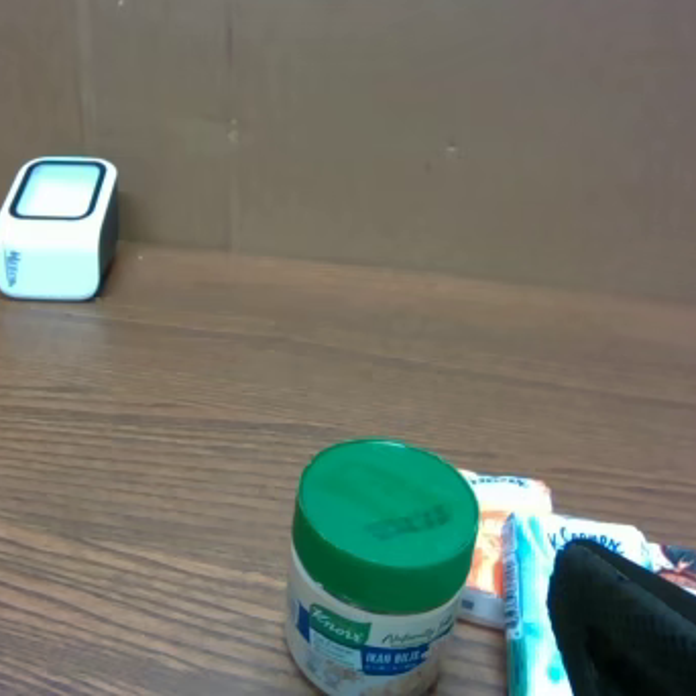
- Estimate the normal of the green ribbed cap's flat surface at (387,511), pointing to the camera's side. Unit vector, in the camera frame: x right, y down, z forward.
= [0.09, -0.81, -0.58]
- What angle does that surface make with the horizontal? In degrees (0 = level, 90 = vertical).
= 5°
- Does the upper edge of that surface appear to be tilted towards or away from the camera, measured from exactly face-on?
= away
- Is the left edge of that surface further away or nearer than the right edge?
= nearer
